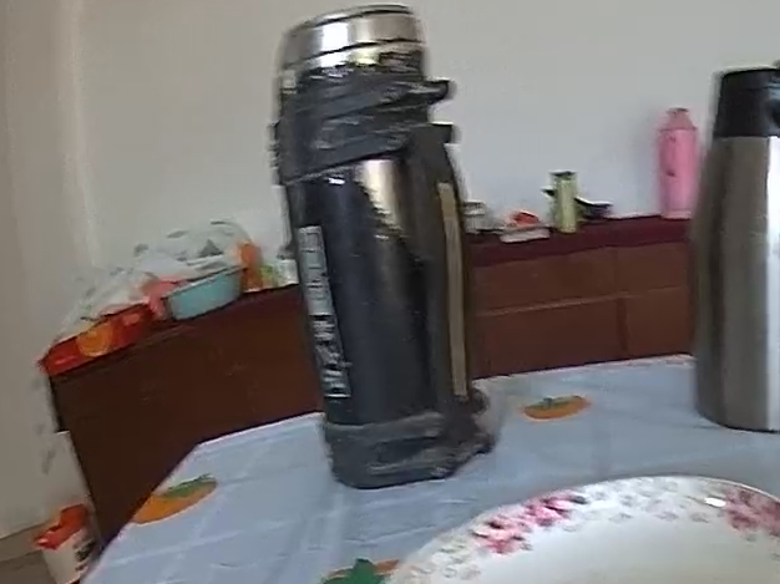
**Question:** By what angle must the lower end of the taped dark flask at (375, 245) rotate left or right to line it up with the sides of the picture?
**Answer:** Turn it 7° left.

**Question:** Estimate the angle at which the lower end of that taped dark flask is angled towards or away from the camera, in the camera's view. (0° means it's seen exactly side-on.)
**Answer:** 3° away.

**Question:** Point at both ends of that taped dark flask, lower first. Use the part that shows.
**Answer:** (416, 485) and (360, 6)

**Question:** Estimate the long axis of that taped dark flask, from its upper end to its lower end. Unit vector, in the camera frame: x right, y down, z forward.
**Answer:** x=0.18, y=0.98, z=0.12

